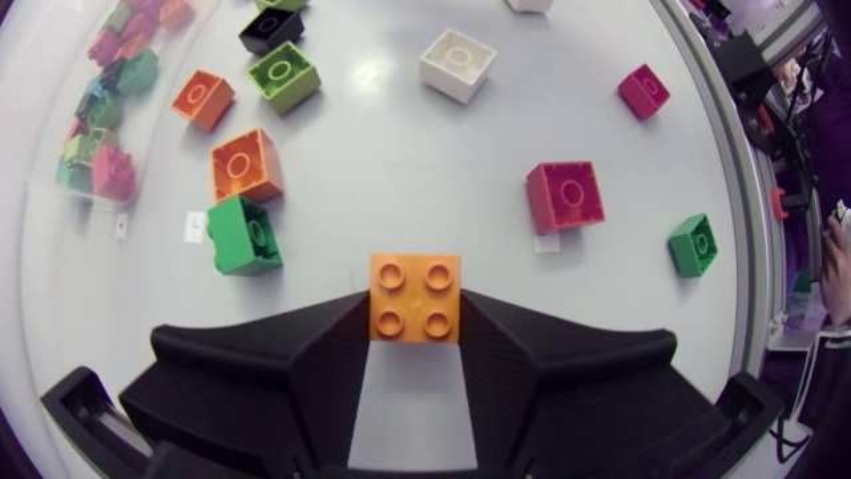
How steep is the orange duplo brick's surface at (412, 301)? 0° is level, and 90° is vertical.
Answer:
3 degrees.
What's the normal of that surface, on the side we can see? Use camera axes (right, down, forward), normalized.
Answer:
x=0.03, y=-0.10, z=-0.99
